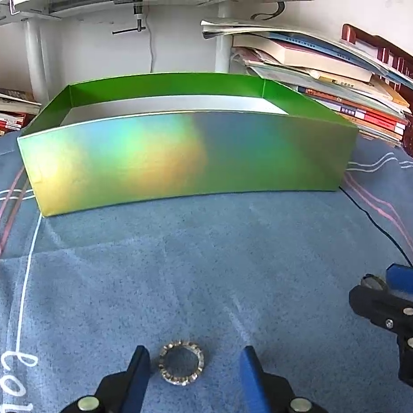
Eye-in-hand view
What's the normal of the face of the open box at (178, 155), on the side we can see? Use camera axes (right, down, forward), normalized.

[0.25, 0.60, -0.76]

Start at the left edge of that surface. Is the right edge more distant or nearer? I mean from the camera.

more distant

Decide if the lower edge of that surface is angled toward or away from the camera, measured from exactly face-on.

away

